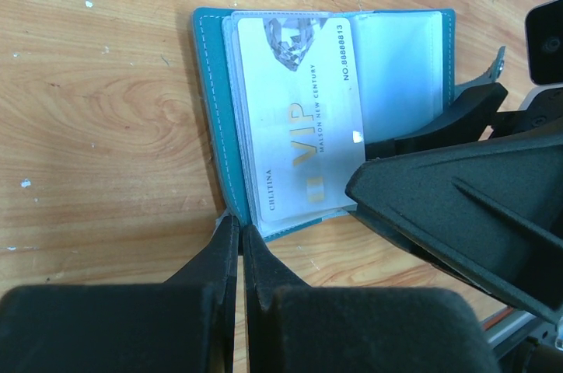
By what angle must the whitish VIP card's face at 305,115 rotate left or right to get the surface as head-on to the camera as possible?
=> Turn it left by 30°
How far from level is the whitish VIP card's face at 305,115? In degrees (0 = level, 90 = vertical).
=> 13°
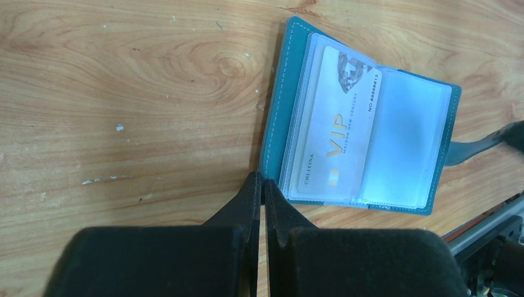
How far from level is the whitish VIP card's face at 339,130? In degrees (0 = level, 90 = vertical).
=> 3°
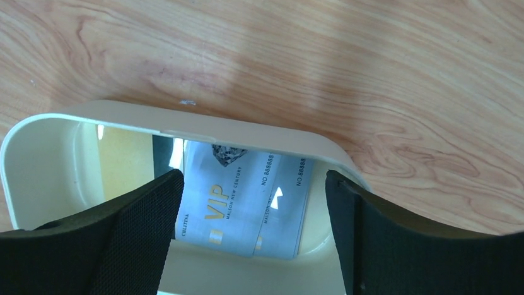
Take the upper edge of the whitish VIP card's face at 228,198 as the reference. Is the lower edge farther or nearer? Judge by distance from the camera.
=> Farther
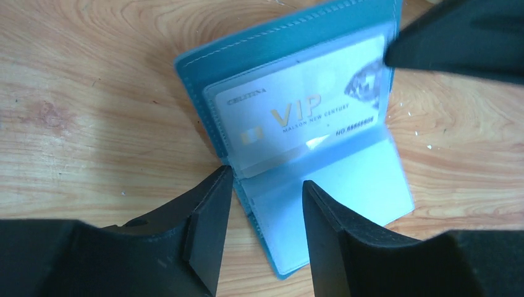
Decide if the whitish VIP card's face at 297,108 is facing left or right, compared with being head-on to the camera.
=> Right
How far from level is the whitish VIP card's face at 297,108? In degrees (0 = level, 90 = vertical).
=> 25°
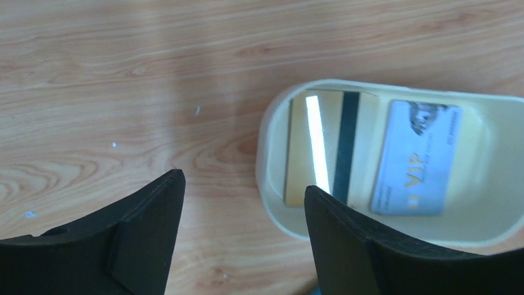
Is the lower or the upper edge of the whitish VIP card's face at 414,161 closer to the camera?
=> Upper
